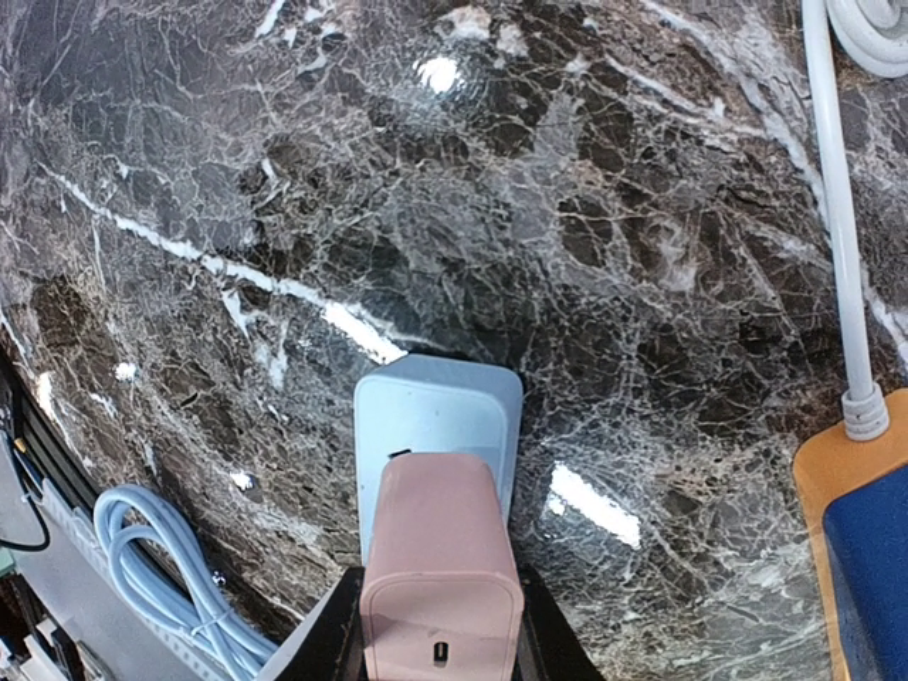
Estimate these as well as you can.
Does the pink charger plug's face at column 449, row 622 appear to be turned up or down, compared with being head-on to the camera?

down

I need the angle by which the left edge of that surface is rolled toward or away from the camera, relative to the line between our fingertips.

2° toward

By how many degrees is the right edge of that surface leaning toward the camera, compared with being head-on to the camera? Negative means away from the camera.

-3

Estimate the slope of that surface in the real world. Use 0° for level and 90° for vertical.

22°

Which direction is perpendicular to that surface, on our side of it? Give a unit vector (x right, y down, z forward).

x=0.05, y=0.18, z=-0.98

